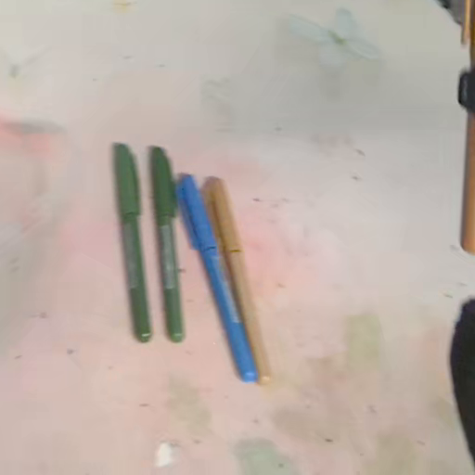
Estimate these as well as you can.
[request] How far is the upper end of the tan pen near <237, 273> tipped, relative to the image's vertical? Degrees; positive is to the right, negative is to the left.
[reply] -15
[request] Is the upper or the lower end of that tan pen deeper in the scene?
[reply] upper
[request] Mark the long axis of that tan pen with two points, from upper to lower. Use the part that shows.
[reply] <211, 177> and <267, 381>
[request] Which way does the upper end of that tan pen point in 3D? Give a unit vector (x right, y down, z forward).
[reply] (-0.27, -0.86, 0.43)
